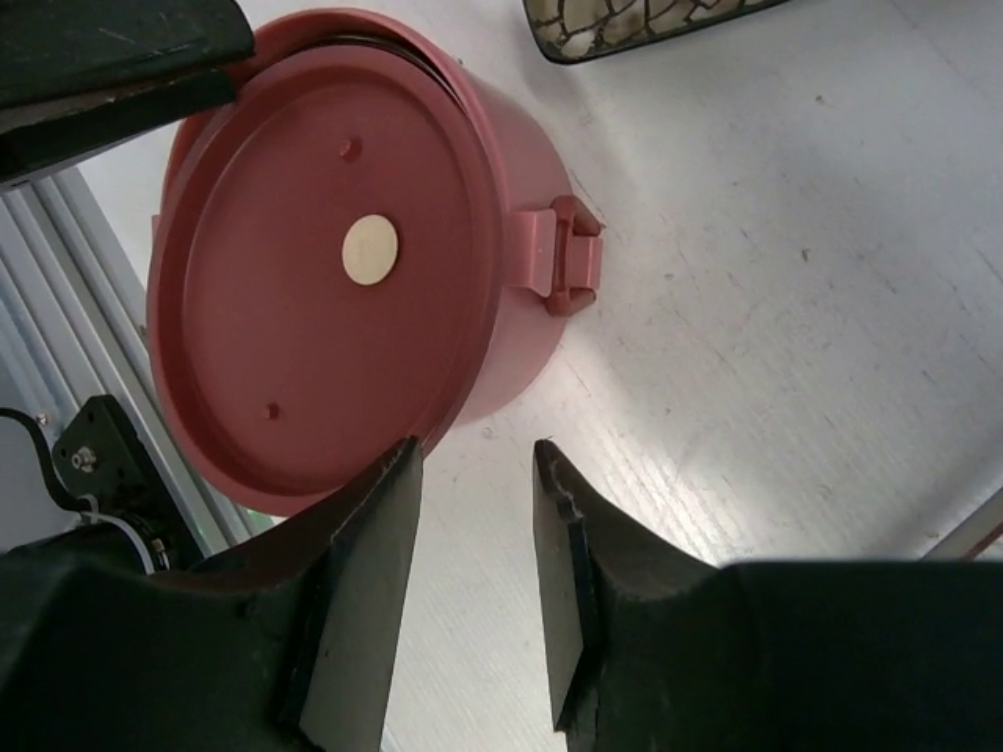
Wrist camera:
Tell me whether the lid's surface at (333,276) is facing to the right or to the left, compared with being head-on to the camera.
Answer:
to the left
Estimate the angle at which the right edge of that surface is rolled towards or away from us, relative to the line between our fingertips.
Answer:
26° towards us
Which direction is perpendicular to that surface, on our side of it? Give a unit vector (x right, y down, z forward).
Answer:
(-0.44, 0.00, -0.90)
